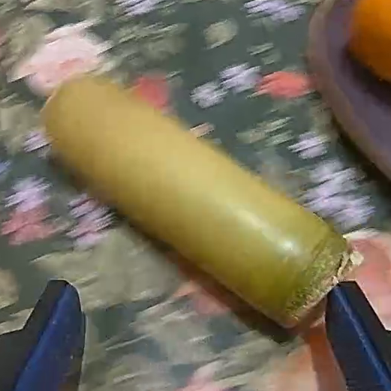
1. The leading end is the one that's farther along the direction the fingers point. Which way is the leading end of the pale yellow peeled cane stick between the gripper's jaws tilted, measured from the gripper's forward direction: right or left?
Left
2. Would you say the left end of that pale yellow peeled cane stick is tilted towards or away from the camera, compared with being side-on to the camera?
Away
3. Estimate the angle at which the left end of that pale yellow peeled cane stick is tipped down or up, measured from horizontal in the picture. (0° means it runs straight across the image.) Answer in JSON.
{"direction": "up", "degrees": 36}
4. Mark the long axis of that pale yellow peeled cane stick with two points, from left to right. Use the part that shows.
(52, 95) and (330, 300)
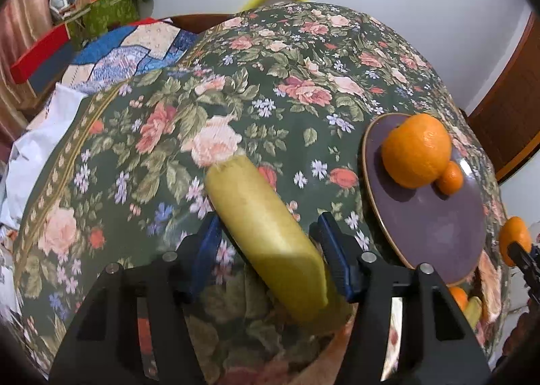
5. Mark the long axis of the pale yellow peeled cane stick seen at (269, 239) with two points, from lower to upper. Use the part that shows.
(320, 314) and (223, 159)
